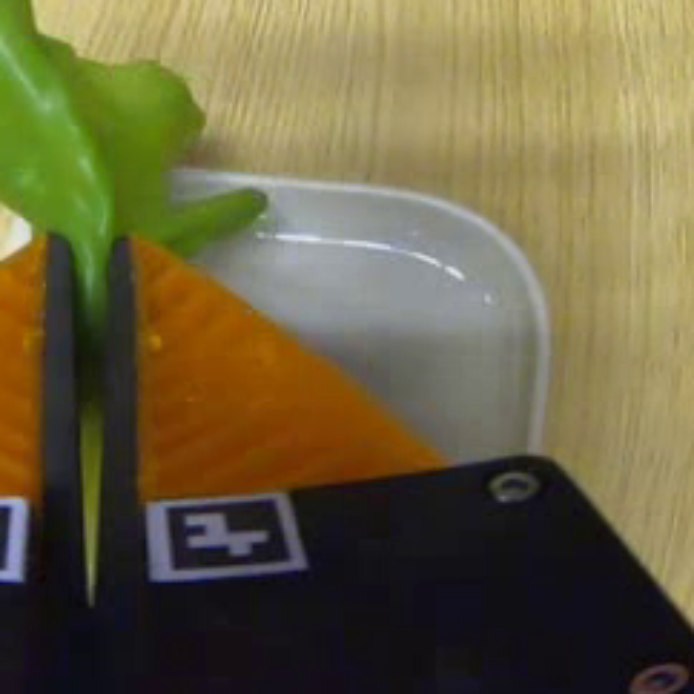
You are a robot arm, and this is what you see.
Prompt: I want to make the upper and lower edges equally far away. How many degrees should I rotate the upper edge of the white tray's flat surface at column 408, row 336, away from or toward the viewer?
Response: turn it toward the viewer by 11 degrees

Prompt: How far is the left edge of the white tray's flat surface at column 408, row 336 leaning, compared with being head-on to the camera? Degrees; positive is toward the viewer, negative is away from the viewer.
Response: 7

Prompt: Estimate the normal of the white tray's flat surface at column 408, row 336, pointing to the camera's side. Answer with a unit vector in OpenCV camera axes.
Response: [0.06, -0.19, -0.98]

